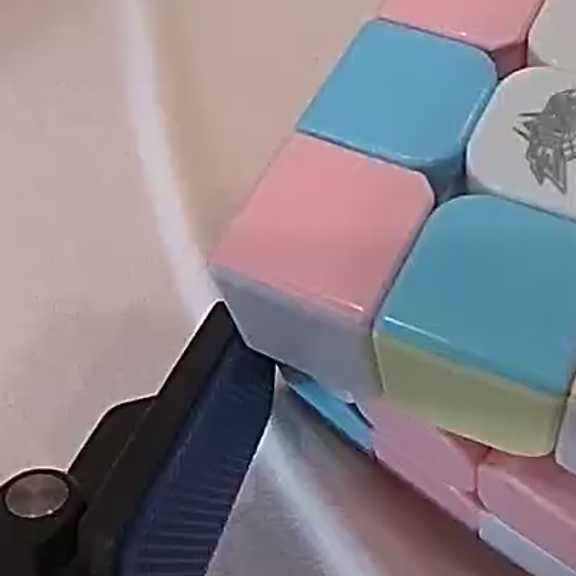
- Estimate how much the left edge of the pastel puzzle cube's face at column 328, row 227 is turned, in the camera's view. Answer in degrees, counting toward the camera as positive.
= -15
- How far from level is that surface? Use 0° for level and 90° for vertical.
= 9 degrees.
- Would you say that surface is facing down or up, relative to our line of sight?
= Up.
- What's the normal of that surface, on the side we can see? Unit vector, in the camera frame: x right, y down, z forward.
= x=-0.27, y=-0.44, z=-0.86
